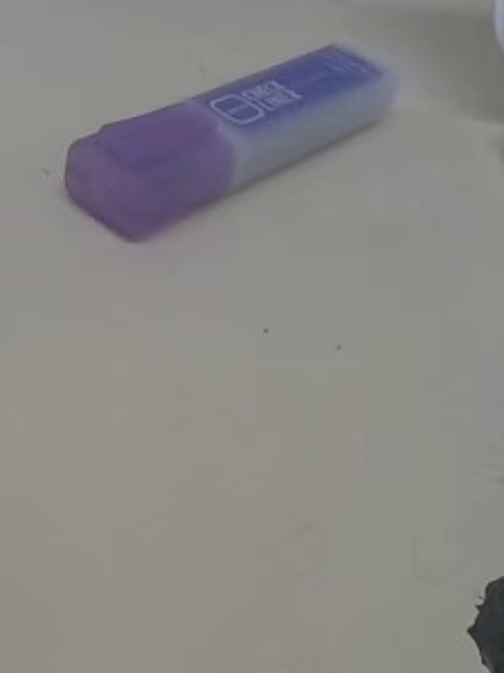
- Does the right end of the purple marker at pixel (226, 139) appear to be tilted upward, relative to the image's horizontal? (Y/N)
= Y
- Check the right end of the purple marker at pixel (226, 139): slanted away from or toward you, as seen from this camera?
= away from me
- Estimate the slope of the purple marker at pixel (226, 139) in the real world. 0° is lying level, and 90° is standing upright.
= 0°
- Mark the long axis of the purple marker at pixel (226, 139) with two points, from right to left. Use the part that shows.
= (391, 64) and (75, 209)
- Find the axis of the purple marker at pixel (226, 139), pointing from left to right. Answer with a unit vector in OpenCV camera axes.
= (0.61, -0.39, 0.69)
